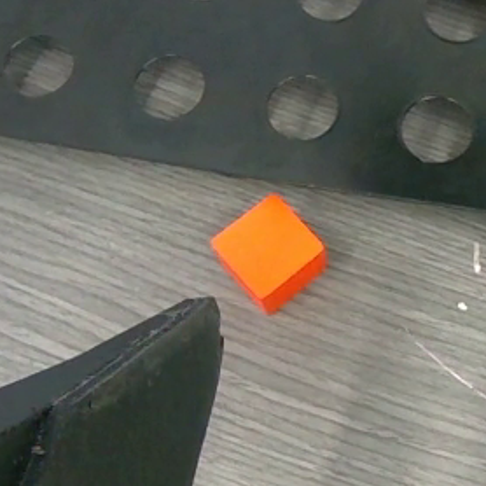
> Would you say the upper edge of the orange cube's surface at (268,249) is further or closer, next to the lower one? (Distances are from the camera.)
further
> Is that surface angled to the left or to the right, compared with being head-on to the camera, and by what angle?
8 degrees to the left
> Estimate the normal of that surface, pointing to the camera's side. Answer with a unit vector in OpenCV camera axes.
x=-0.16, y=-0.28, z=-0.95
